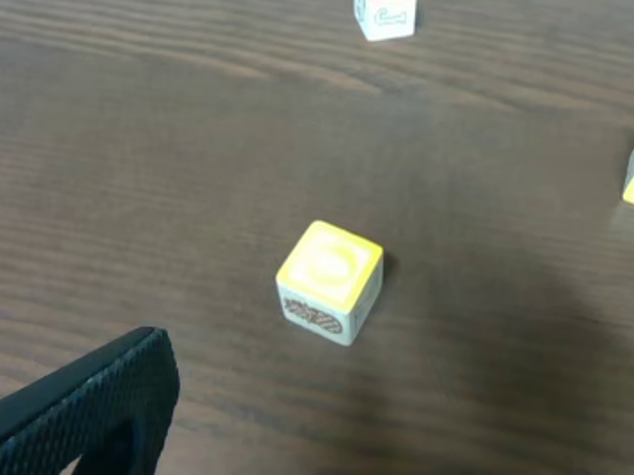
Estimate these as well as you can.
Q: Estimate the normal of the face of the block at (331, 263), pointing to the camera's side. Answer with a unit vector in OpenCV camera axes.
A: (-0.12, -0.50, -0.86)
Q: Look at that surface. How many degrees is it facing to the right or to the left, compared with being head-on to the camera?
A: left by 6°
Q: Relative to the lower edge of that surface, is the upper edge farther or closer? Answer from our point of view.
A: farther
